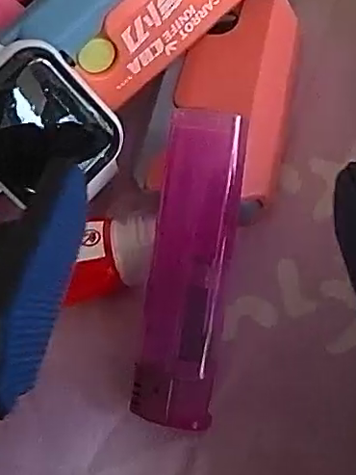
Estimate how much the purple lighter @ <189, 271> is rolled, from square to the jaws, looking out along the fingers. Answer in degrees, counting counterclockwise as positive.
-10

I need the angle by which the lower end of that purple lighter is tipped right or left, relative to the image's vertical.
left by 9°

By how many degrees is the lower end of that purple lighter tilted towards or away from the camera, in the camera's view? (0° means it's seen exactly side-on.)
away from the camera by 5°

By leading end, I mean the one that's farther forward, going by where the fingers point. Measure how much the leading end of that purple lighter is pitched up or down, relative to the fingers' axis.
up by 56°

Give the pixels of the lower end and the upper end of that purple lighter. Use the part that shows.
<164, 428> and <212, 111>

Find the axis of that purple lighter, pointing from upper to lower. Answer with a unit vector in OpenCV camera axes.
x=-0.15, y=0.99, z=0.03

